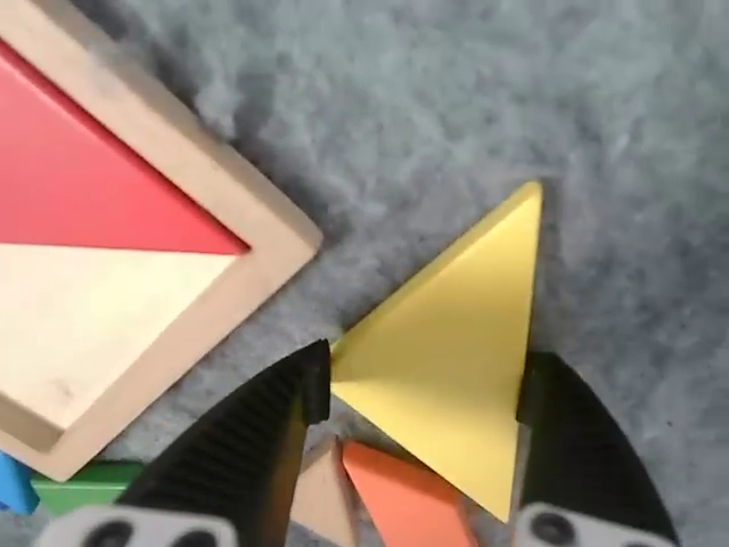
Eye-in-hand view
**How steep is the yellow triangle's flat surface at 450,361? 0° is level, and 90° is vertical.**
2 degrees.

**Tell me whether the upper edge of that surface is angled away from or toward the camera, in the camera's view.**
Toward.

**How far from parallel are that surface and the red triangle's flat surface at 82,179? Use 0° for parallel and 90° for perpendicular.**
3 degrees.

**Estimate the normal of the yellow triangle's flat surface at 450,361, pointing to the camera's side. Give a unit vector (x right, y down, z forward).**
x=-0.15, y=0.50, z=-0.86

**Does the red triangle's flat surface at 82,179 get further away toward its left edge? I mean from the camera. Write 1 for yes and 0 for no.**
1

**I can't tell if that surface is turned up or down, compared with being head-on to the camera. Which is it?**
Down.

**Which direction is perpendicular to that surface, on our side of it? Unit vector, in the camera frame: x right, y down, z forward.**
x=-0.12, y=0.53, z=-0.84

